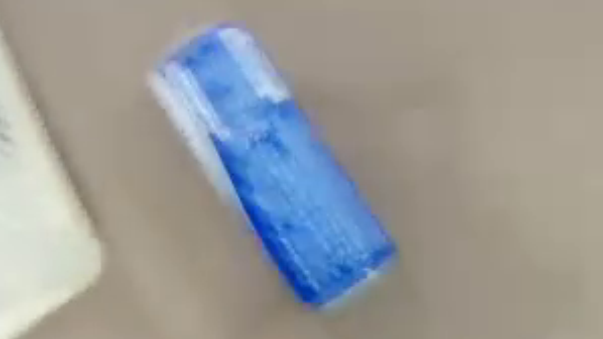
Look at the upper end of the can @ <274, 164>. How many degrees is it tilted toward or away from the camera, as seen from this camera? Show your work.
Ends: upper <191, 36>; lower <360, 290>
Axis, lower to upper (right, down, forward): [-0.56, -0.83, 0.07]
Result: 6 deg away from the camera
